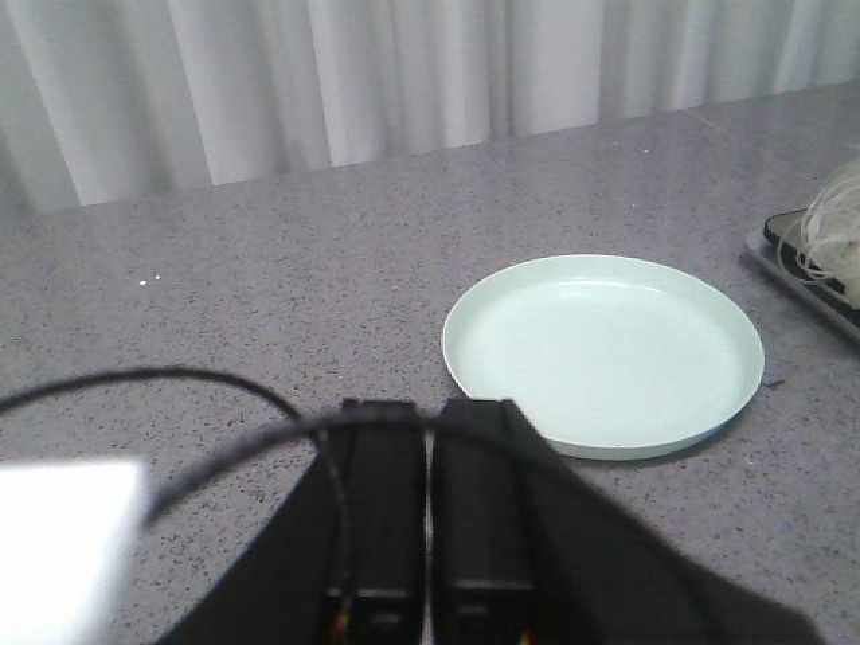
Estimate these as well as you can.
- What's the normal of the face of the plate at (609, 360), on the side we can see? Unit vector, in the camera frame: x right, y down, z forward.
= [-0.09, -0.80, -0.60]
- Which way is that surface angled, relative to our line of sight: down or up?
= Up.
